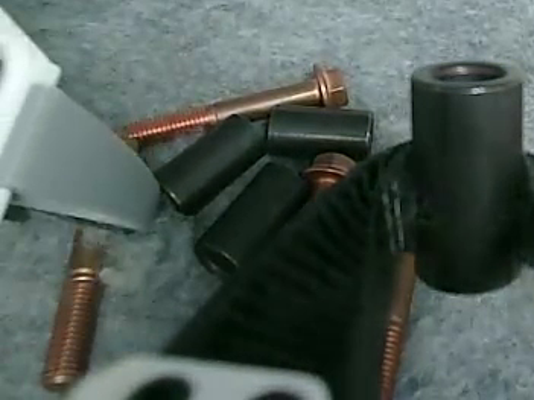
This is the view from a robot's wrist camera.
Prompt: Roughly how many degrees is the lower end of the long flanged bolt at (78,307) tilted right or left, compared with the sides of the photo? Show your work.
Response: Ends: lower (63,390); upper (93,229)
Result: left by 11°

